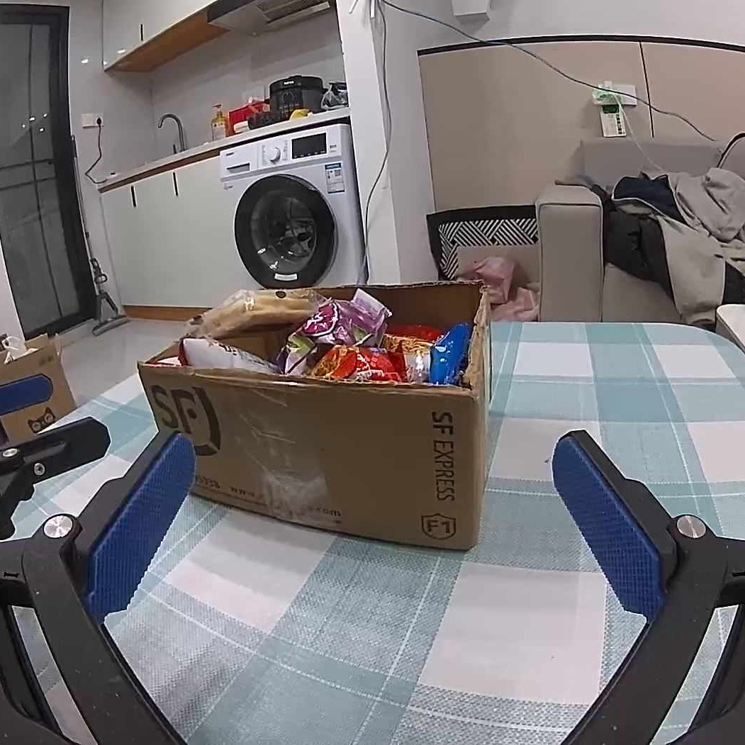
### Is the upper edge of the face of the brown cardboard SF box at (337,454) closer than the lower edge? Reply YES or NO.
YES

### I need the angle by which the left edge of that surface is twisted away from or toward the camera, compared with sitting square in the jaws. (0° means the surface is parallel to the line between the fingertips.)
18° away

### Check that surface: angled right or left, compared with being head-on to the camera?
left

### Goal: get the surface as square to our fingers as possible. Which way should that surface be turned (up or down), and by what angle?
turn it 7° up

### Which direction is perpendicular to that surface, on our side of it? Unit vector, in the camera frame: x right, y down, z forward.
[-0.32, 0.46, -0.83]

